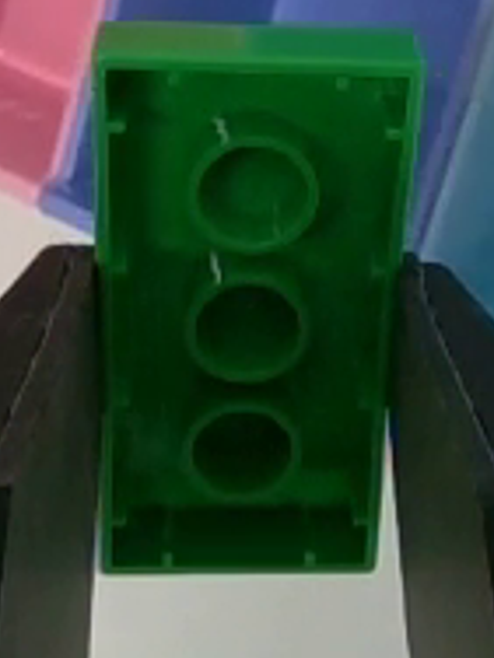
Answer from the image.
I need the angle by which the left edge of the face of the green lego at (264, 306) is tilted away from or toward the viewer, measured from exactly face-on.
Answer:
toward by 3 degrees
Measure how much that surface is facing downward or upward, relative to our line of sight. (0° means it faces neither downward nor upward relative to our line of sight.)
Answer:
down by 28 degrees
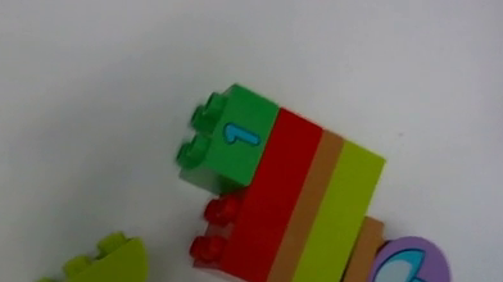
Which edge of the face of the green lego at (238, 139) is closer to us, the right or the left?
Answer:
left
